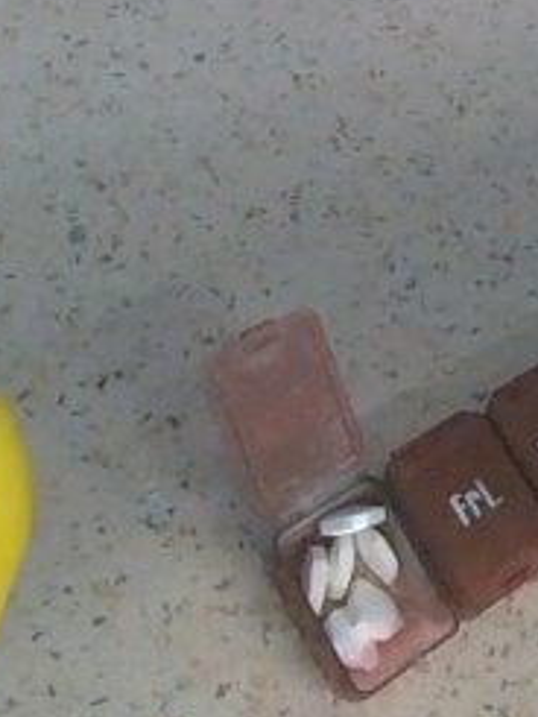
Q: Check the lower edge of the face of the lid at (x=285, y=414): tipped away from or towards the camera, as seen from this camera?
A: Away
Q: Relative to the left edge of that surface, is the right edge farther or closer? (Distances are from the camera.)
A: Farther
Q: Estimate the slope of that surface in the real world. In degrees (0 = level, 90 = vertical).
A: 35 degrees
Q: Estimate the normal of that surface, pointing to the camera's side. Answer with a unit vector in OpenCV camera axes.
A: x=0.37, y=0.18, z=-0.91
